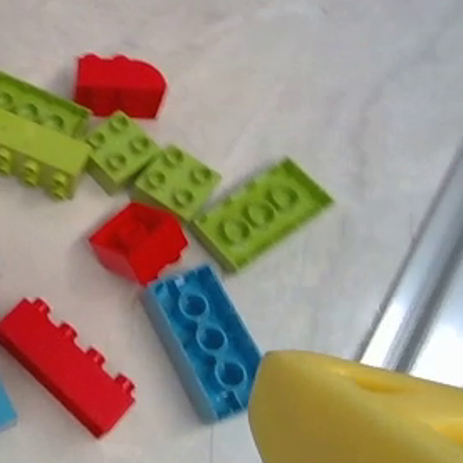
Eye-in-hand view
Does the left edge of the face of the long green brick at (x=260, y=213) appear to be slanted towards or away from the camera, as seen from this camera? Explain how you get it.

Normal (right, down, forward): [0.25, -0.39, -0.88]
Result: Towards the camera

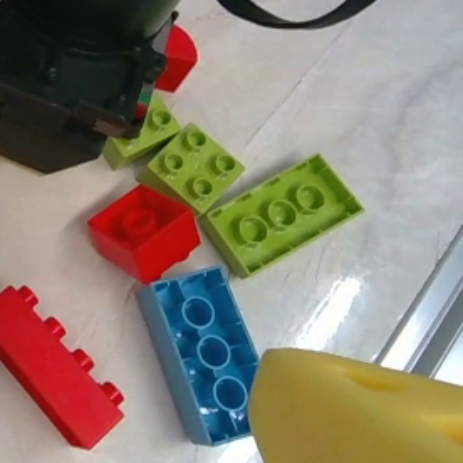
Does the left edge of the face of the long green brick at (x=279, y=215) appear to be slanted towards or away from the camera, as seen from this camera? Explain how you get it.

Normal (right, down, forward): [0.36, -0.28, -0.89]
Result: Towards the camera

